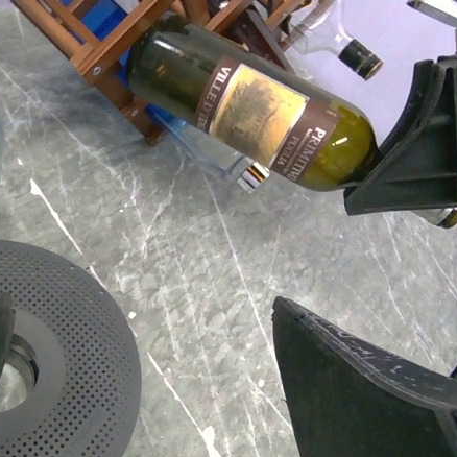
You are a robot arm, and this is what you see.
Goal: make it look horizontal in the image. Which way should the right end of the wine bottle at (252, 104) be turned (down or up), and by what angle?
Turn it up by 30 degrees
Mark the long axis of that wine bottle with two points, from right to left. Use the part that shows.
(369, 171) and (135, 39)
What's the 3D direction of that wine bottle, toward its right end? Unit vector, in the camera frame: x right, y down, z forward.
x=0.85, y=0.53, z=-0.02
